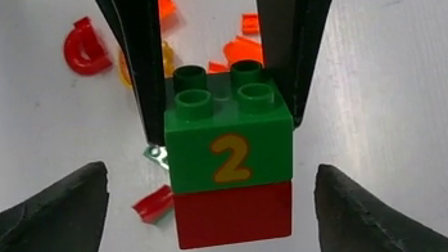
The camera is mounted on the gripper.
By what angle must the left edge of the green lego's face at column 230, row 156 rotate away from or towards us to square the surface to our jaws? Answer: turn it away from us by 8°
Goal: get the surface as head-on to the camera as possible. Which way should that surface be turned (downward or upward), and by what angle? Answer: turn it upward by 33°
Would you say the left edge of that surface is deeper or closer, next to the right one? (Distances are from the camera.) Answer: closer
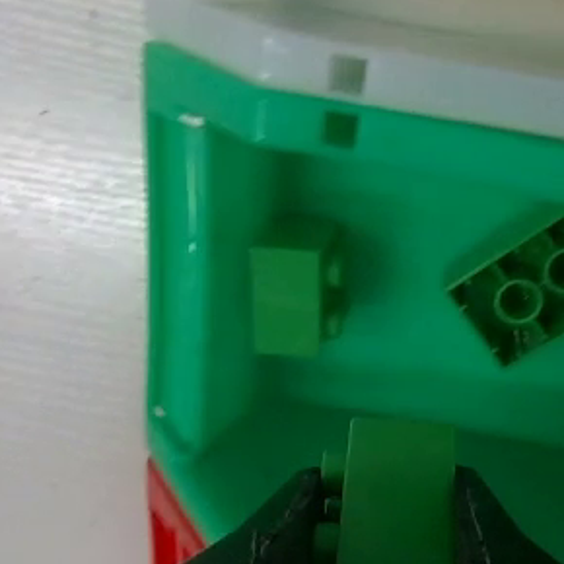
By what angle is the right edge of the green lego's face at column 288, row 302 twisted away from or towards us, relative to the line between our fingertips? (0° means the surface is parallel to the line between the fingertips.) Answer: towards us by 3°
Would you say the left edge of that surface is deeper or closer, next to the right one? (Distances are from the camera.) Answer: deeper
